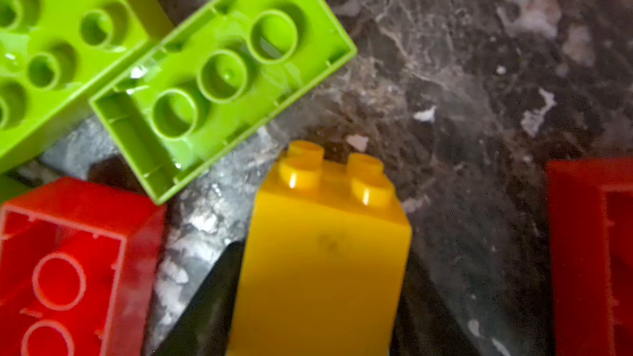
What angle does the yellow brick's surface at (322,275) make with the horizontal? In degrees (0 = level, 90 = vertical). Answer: 2°.
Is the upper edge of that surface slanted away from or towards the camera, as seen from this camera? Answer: Towards.
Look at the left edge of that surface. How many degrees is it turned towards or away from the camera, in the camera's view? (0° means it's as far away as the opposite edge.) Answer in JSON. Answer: {"direction": "away", "degrees": 1}
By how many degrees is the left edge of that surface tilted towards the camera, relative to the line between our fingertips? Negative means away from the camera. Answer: -3
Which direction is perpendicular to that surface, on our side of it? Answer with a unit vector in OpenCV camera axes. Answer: x=-0.03, y=0.30, z=-0.95
